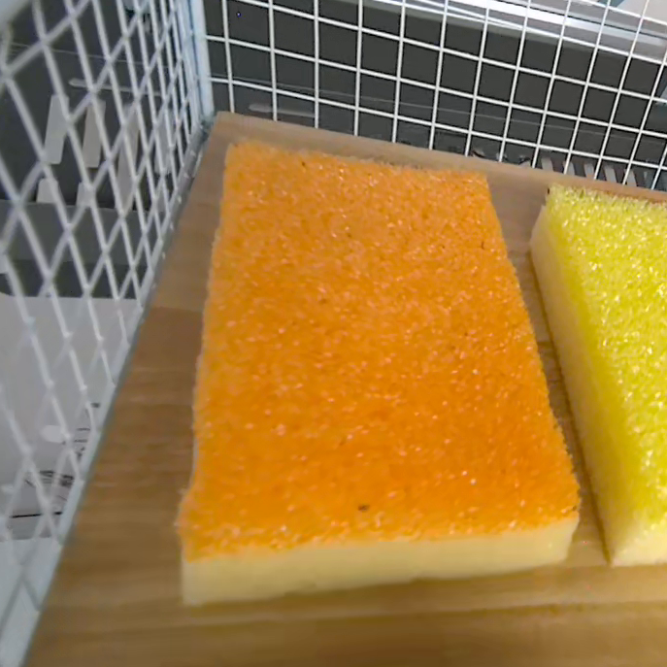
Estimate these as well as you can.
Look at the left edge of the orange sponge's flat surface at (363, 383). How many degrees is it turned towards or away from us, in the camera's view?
4° towards.

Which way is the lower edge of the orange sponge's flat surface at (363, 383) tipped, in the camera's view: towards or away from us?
Towards.

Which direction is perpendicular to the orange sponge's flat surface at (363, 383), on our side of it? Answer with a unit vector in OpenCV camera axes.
[0.02, -0.73, -0.68]

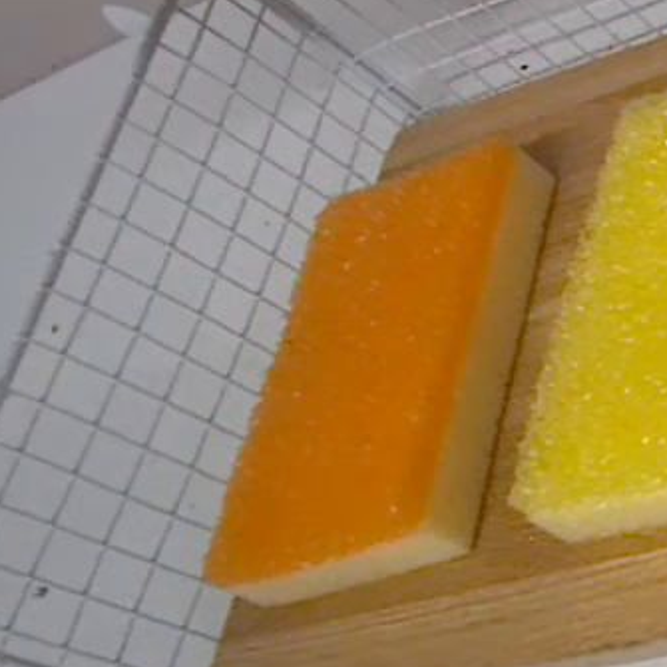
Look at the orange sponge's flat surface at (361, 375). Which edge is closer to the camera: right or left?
Right.

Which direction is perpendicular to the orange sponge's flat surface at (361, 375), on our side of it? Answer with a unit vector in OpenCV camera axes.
[-0.73, -0.48, -0.48]

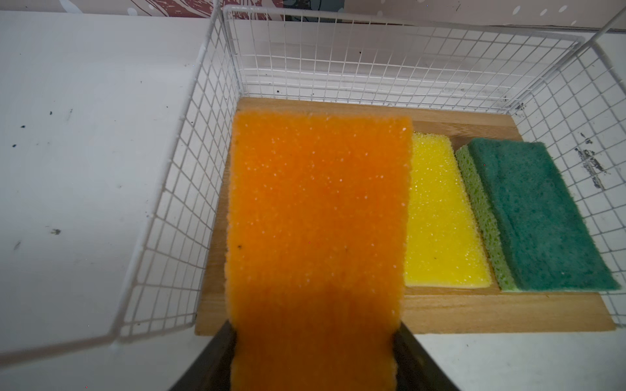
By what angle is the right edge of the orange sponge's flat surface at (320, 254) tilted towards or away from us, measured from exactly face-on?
4° away.

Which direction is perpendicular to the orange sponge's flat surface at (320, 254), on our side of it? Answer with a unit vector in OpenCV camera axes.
[0.03, -0.03, -1.00]

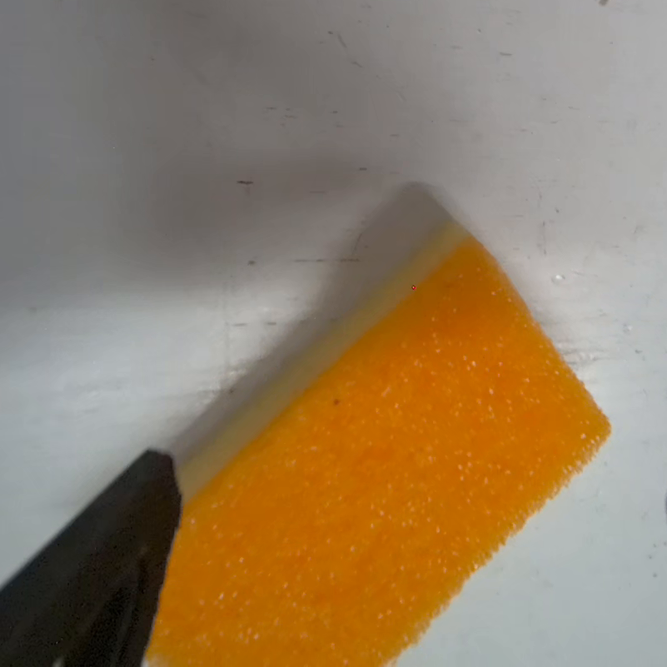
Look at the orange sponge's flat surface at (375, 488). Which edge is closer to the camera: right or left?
Left.

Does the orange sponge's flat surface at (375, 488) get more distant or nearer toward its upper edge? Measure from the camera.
Nearer.

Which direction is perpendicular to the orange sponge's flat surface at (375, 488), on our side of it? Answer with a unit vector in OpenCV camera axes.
[0.12, 0.40, -0.91]

